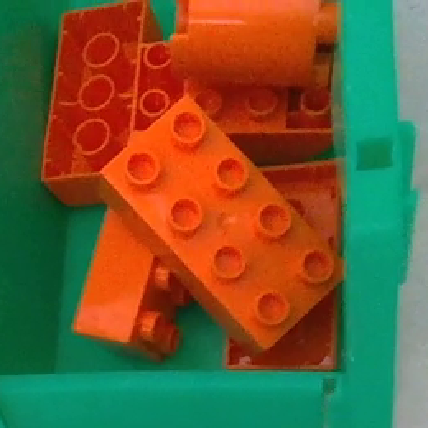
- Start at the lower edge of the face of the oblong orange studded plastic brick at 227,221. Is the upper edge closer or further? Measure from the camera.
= further
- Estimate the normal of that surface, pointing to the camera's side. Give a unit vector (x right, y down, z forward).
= x=0.08, y=-0.33, z=-0.94
